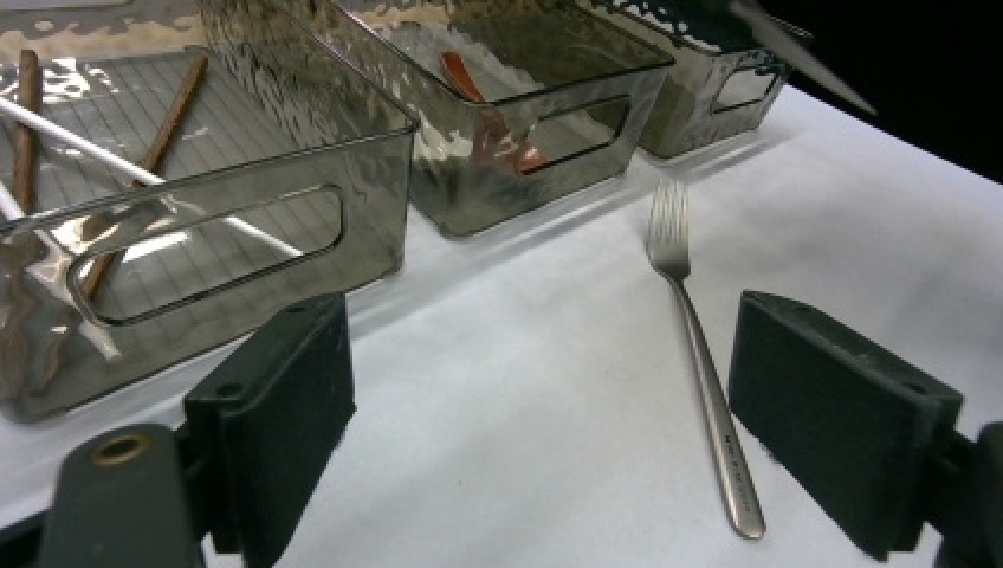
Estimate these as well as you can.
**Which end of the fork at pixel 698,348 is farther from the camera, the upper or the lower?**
Upper

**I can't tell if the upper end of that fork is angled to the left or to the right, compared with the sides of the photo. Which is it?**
Left

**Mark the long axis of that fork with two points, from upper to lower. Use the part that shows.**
651,182 and 752,538

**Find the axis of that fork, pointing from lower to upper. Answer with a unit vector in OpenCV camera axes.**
x=0.04, y=-0.71, z=0.70

